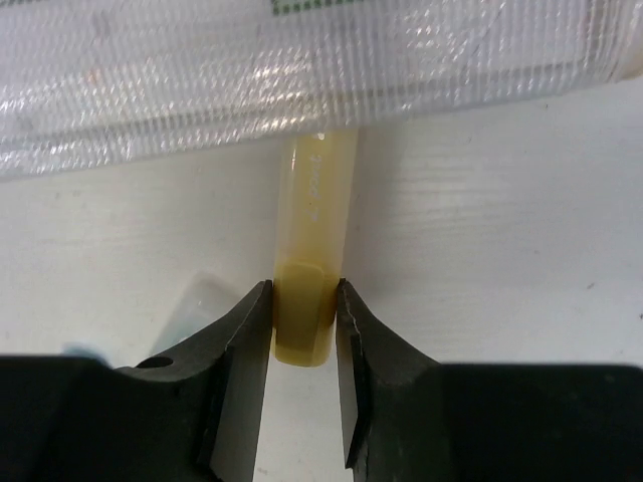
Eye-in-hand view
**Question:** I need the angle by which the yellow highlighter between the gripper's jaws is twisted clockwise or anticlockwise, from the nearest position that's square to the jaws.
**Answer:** Clockwise by 5°

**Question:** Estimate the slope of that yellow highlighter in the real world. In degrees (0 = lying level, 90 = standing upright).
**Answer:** 13°

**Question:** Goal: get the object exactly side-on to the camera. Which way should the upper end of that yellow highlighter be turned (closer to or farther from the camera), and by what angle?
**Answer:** Turn it farther from the camera by 15°

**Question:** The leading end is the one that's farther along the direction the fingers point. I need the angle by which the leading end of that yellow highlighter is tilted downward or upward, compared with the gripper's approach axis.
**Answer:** Up by 53°

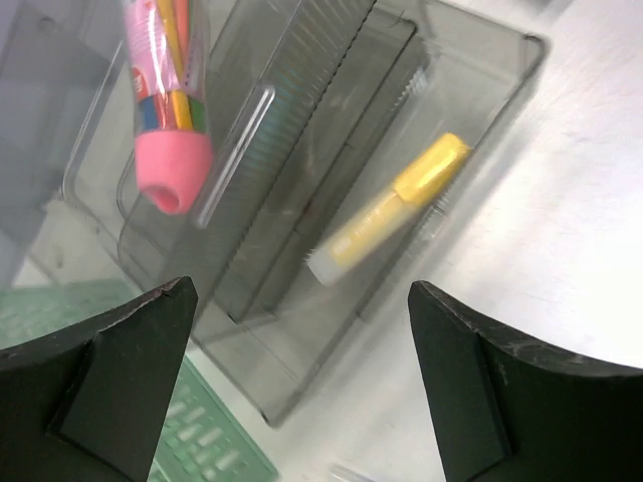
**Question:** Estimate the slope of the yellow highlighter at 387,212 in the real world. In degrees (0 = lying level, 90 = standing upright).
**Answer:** 4°

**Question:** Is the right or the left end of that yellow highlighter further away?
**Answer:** Left

